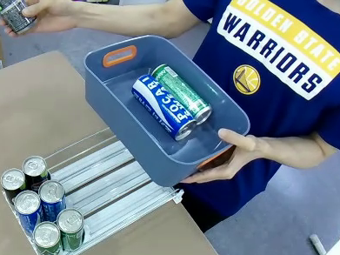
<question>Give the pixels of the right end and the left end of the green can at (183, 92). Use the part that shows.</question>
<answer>(208, 117) and (157, 67)</answer>
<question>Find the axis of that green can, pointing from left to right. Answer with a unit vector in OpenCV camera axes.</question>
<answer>(0.65, 0.70, -0.29)</answer>
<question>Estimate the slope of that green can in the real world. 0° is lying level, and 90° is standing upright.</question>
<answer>3°.</answer>
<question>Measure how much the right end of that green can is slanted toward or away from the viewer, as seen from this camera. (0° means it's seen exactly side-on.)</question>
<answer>20° toward the viewer.</answer>
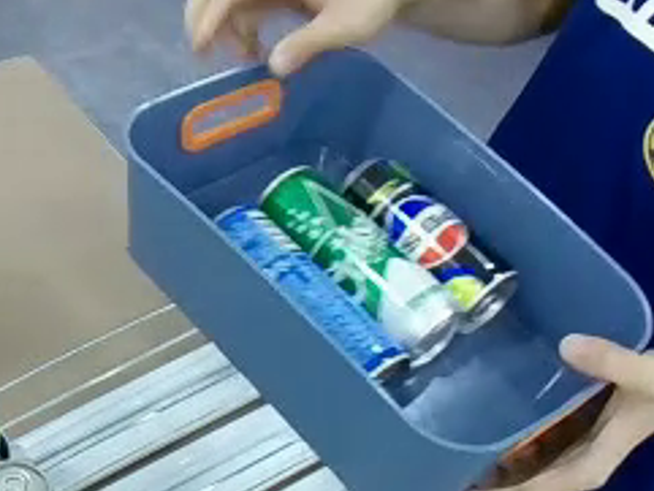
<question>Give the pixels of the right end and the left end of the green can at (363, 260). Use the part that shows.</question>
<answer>(446, 346) and (278, 177)</answer>
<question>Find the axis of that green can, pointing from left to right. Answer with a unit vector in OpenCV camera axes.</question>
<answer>(0.62, 0.63, -0.48)</answer>
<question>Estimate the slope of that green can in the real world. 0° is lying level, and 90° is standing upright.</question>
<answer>3°.</answer>
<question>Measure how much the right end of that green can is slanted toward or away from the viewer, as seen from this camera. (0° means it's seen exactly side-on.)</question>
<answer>27° toward the viewer.</answer>
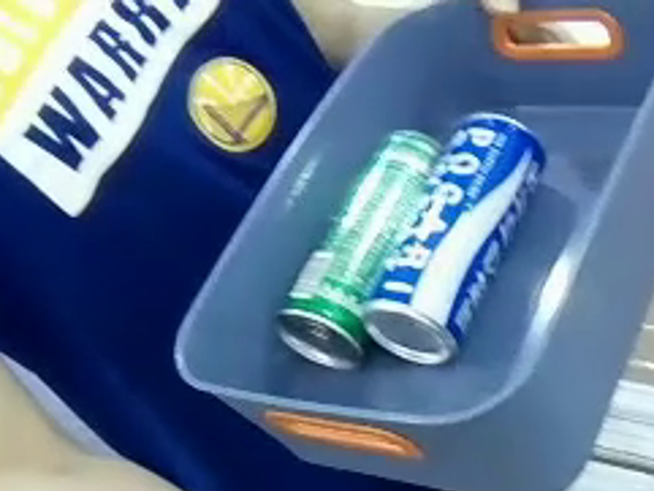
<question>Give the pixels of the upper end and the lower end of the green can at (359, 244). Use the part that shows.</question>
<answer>(419, 133) and (302, 356)</answer>
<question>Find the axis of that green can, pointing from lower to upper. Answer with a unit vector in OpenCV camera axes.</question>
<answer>(0.41, -0.81, 0.42)</answer>
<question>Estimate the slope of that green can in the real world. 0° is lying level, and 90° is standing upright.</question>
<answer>4°.</answer>
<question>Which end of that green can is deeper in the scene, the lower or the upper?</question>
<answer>The upper end.</answer>
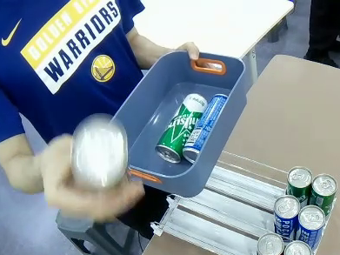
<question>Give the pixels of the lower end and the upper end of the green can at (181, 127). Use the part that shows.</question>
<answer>(163, 159) and (199, 95)</answer>
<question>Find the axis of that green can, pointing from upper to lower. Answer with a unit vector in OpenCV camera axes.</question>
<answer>(-0.45, 0.78, -0.43)</answer>
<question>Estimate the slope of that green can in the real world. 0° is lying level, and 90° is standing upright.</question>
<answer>4°.</answer>
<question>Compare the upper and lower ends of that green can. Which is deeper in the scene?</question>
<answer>The upper end.</answer>
